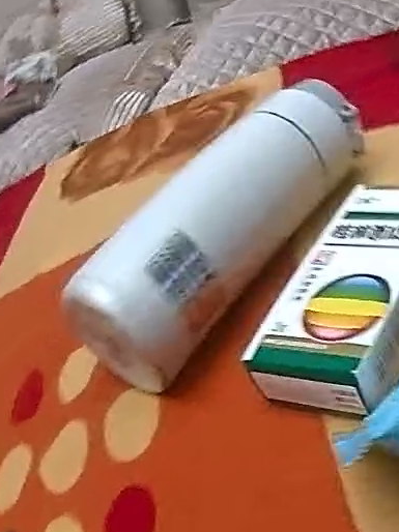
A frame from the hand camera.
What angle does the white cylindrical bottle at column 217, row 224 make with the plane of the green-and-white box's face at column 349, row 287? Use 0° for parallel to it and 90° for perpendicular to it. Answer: 1°.
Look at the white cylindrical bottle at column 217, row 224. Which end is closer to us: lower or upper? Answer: Lower.
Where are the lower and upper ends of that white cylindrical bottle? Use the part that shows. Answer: column 101, row 360 and column 348, row 101
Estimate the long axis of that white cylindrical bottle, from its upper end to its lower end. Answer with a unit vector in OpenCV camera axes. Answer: (-0.62, 0.66, -0.43)
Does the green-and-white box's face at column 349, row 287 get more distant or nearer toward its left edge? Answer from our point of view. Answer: More distant.
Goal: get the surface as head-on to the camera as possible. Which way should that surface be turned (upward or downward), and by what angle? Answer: Turn it down by 49°.
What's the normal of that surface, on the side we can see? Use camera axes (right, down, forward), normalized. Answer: (-0.45, -0.73, -0.51)
